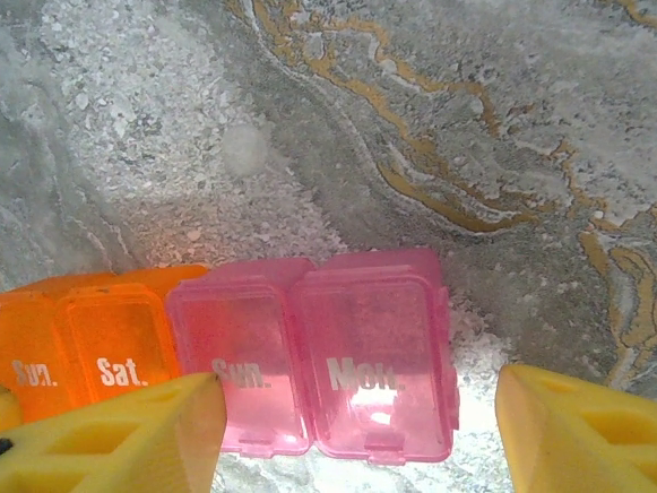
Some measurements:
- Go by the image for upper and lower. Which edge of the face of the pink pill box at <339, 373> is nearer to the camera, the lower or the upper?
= upper
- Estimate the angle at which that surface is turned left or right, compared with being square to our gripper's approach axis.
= left by 15 degrees
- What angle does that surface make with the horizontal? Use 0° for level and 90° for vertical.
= 1 degree
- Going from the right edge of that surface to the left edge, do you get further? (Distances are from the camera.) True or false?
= true
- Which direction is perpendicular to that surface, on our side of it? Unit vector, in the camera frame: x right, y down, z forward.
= [-0.32, 0.23, -0.92]
